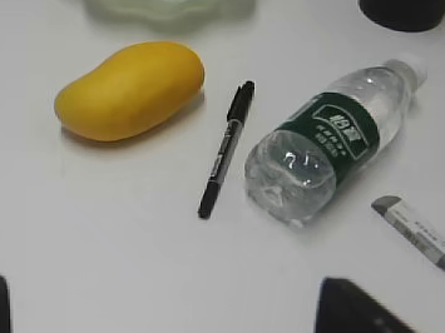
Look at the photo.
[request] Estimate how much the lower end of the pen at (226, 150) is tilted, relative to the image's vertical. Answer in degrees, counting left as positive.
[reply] 19
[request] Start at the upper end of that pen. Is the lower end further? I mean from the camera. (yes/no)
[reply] no
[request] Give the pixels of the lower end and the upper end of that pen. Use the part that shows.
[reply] (202, 218) and (249, 81)
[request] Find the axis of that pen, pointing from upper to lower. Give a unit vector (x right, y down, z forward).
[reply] x=-0.24, y=0.73, z=-0.64
